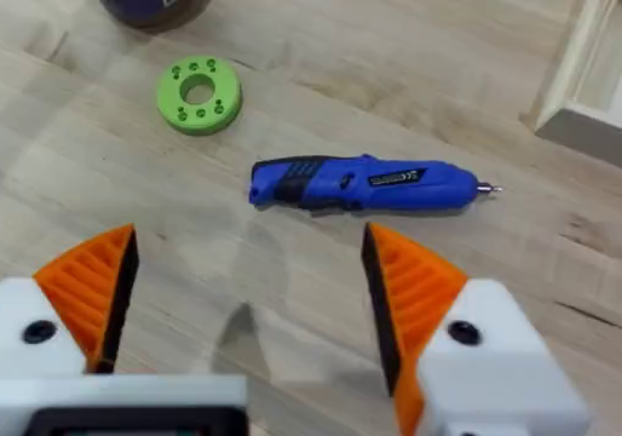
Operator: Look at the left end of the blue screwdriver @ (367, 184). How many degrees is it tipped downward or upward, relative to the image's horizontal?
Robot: 3° up
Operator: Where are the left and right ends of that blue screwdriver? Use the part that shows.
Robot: (250, 178) and (501, 191)
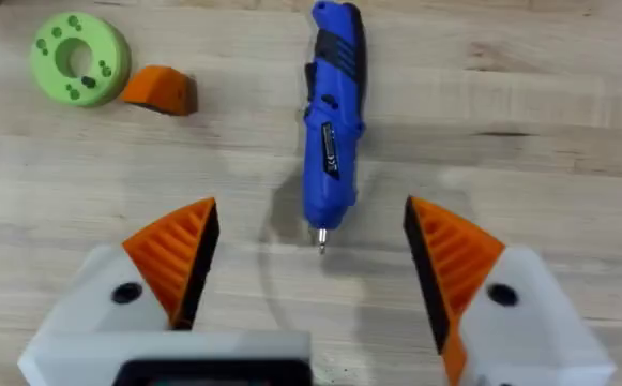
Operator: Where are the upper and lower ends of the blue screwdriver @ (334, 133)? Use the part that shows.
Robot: (344, 2) and (325, 253)
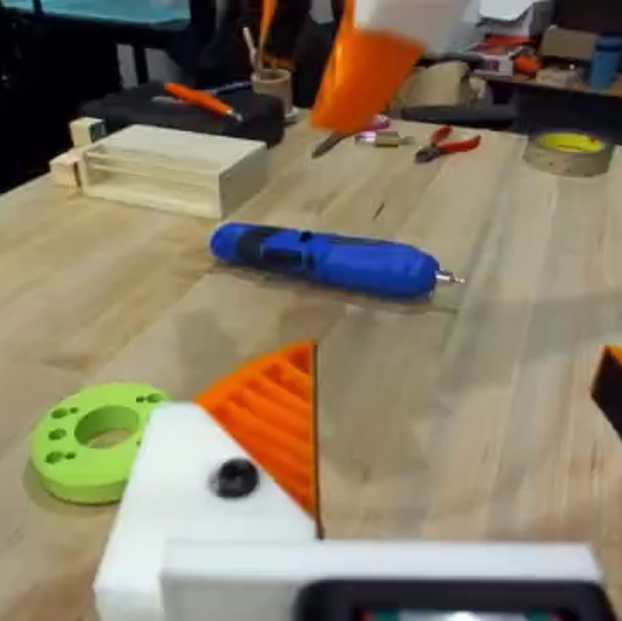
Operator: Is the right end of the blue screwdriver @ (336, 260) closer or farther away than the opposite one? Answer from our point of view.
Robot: closer
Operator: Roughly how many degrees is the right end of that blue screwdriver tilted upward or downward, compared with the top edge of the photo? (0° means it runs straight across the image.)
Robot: 10° down
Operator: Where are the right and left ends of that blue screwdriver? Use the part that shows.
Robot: (462, 282) and (212, 238)
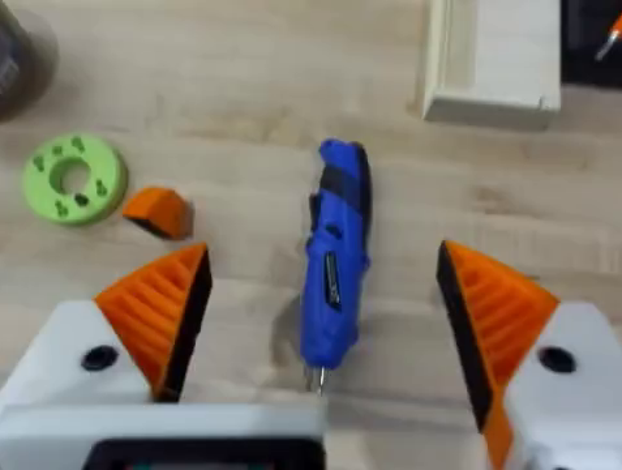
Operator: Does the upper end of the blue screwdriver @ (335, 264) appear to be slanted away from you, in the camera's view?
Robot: yep
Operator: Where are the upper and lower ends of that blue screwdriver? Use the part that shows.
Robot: (347, 141) and (323, 392)
